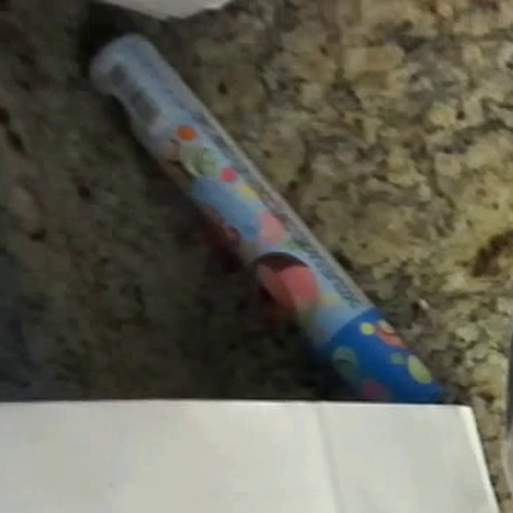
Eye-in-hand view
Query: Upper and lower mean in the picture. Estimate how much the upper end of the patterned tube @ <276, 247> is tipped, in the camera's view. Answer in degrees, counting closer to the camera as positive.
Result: -19
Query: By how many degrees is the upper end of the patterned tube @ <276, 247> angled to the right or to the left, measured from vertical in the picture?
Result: 40 degrees to the left
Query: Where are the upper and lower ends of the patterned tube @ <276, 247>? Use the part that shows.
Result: <105, 43> and <422, 422>
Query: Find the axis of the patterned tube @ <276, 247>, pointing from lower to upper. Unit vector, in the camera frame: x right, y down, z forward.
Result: (-0.60, -0.73, 0.32)
